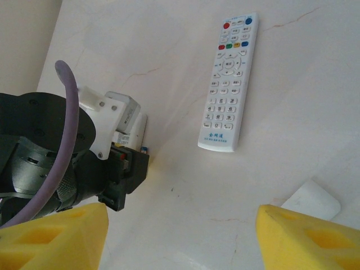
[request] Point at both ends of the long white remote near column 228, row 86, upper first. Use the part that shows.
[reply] column 243, row 11 and column 216, row 151
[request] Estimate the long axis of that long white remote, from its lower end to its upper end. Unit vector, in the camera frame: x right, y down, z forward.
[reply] (0.21, -0.97, 0.14)
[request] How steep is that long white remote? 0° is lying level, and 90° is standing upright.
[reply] 3°
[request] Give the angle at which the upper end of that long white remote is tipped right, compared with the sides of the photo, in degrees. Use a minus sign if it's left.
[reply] 11
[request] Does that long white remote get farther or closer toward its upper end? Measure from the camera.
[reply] farther
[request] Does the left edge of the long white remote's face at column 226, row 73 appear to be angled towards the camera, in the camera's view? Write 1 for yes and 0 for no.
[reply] 0
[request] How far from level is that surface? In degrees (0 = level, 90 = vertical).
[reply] 3°
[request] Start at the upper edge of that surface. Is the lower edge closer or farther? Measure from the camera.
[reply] closer
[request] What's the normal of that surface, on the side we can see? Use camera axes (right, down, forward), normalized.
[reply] (-0.54, -0.24, -0.80)
